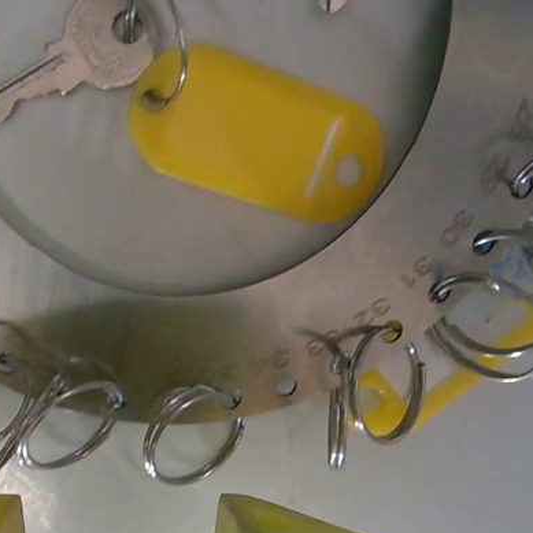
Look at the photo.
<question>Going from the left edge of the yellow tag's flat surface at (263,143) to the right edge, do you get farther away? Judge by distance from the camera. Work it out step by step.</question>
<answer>Normal (right, down, forward): (0.37, 0.20, -0.91)
Result: yep</answer>
